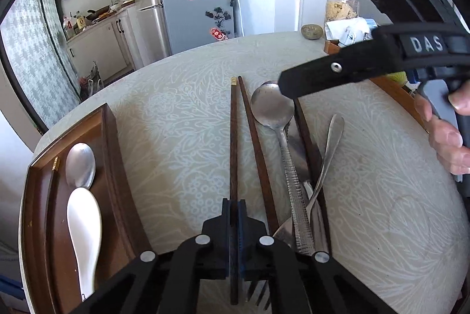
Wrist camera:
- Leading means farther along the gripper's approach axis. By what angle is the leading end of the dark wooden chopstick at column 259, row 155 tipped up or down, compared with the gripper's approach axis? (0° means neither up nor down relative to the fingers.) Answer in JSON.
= {"direction": "up", "degrees": 40}
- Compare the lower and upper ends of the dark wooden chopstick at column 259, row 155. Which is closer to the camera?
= Lower
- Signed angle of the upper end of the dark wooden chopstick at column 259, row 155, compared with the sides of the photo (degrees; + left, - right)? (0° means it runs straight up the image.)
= 13
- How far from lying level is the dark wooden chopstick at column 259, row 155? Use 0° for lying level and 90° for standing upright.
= 1 degree
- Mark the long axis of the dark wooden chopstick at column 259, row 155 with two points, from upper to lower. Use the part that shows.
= column 239, row 76 and column 274, row 234
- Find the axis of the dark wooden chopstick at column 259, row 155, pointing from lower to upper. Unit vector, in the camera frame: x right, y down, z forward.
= [-0.10, -0.81, 0.58]
